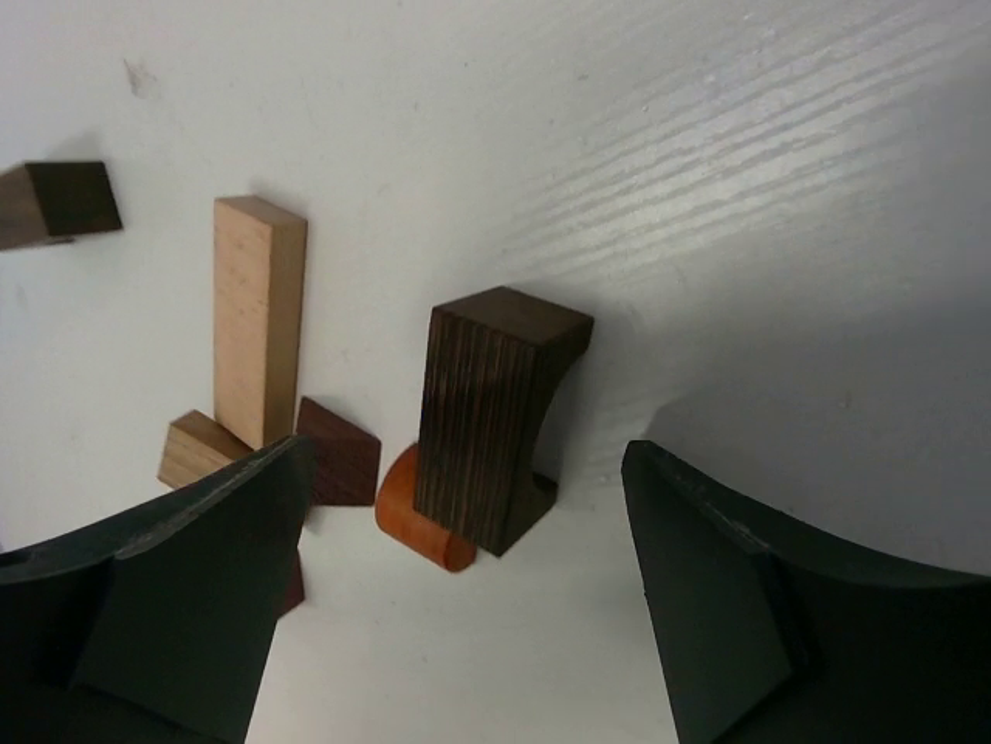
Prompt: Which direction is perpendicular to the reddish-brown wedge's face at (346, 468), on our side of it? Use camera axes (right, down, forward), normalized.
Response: [0.17, 0.44, -0.88]

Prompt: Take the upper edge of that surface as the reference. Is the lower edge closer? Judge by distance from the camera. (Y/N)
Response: N

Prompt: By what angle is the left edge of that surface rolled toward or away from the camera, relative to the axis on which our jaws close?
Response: toward by 10°

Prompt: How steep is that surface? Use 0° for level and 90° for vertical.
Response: 43°

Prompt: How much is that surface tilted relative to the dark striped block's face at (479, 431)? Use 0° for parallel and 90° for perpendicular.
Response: 44°

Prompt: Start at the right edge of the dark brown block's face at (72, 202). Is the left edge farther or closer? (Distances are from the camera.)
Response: closer

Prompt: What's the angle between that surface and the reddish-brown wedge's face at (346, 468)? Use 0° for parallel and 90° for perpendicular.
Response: 48°

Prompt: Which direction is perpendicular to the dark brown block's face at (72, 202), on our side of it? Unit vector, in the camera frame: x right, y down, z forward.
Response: [0.80, 0.03, -0.60]

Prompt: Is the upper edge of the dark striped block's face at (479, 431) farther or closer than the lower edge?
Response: closer

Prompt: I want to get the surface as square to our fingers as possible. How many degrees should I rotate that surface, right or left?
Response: turn it right by 37°

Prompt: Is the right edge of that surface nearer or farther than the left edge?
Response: nearer

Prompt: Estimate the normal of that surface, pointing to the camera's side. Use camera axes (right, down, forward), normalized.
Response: [-0.55, 0.28, -0.79]

